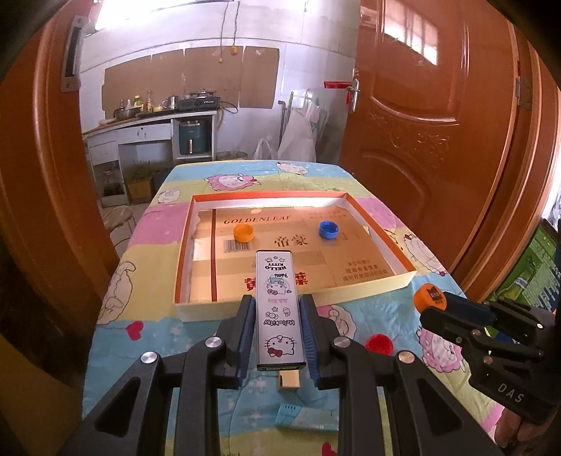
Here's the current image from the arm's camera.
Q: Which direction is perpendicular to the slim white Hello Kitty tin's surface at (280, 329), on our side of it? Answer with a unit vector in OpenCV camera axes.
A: [0.08, -0.66, -0.75]
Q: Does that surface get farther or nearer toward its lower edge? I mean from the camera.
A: nearer
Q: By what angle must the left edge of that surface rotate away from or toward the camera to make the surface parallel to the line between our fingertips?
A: turn it 3 degrees away from the camera
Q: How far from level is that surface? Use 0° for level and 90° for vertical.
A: 14 degrees
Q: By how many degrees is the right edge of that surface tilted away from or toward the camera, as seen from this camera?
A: 5 degrees away
